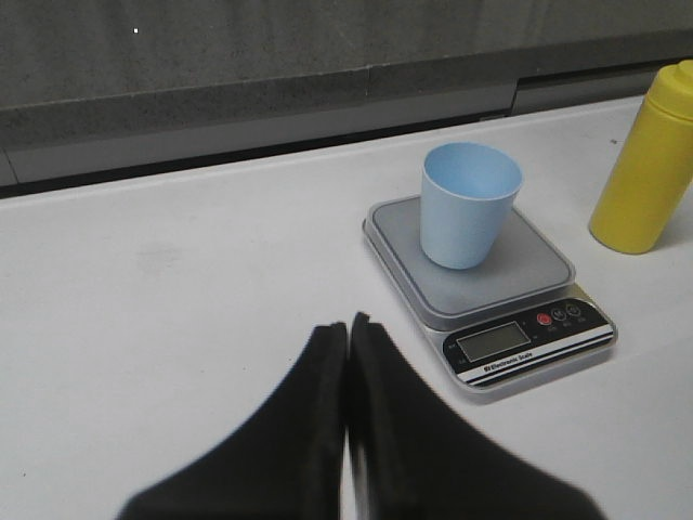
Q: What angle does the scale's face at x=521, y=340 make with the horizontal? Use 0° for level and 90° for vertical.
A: 1°
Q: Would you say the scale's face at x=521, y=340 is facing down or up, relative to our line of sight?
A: up
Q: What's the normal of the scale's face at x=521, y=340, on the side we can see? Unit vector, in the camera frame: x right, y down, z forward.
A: x=0.05, y=-0.70, z=-0.71
